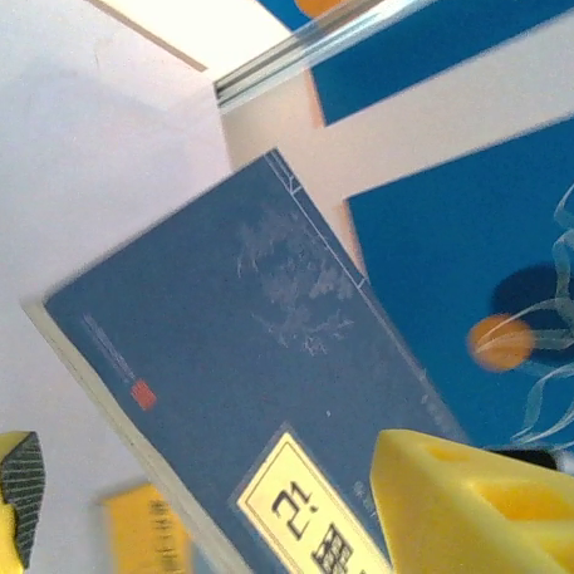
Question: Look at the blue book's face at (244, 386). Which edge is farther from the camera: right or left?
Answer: Right

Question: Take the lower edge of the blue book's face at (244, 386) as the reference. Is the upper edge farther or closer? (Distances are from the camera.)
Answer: Farther

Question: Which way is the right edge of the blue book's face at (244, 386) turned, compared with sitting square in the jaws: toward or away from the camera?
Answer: Away

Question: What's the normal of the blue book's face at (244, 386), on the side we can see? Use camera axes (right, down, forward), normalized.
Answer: (0.67, -0.33, -0.66)

